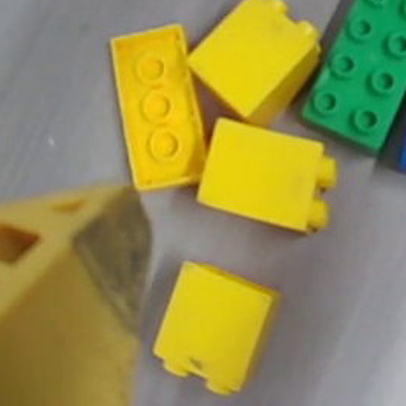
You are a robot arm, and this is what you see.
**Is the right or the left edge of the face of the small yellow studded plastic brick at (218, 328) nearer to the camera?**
The right edge.

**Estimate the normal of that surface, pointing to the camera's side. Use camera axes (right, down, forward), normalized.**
x=-0.21, y=-0.12, z=-0.97

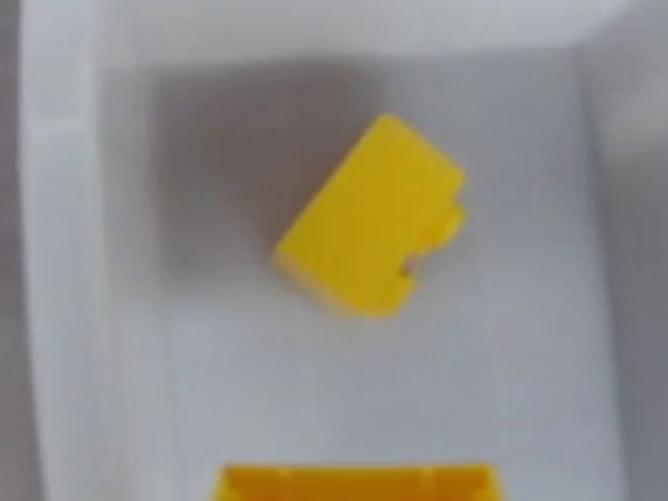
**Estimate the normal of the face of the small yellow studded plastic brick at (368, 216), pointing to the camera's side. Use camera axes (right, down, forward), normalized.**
x=0.11, y=-0.07, z=-0.99

